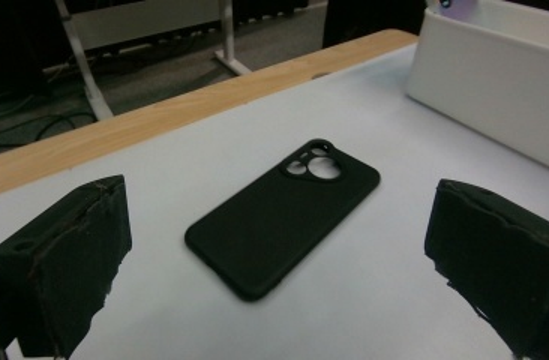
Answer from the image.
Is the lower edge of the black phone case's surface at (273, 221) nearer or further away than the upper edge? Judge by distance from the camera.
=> Nearer.
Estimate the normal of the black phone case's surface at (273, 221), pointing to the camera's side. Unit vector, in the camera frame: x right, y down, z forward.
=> (0.06, -0.70, -0.71)
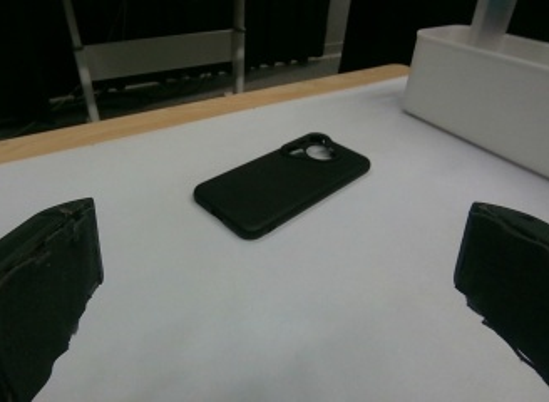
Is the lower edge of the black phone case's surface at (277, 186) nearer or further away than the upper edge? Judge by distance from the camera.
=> Nearer.
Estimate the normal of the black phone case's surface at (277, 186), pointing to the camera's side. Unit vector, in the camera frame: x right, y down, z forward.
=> (0.09, -0.78, -0.62)
